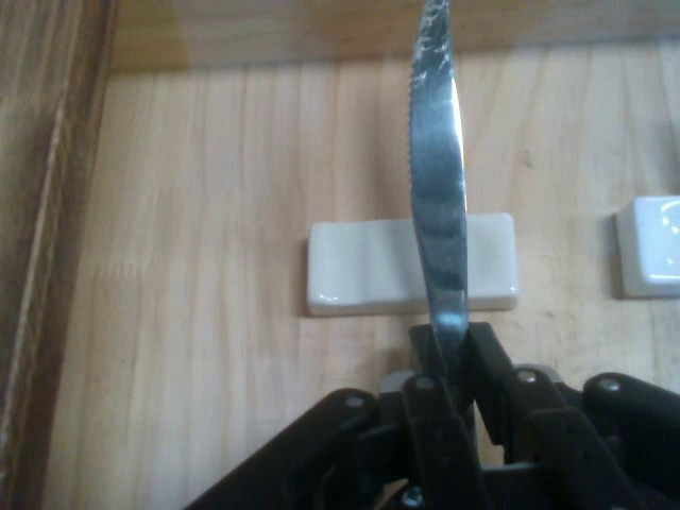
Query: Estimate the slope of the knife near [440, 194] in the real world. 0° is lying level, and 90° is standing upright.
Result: 27 deg
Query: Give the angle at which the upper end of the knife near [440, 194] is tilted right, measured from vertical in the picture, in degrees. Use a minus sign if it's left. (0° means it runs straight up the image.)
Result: -5
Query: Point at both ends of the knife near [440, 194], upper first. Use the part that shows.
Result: [425, 0] and [455, 377]
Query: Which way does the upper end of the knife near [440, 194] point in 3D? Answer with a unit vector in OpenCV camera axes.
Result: (-0.10, -0.98, -0.14)
